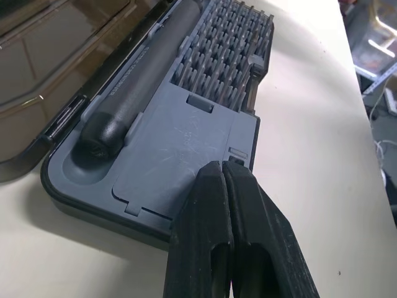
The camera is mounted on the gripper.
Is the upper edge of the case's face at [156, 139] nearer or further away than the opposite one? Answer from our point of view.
further away
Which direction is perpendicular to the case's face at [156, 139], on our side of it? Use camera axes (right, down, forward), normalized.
x=0.22, y=-0.56, z=-0.80
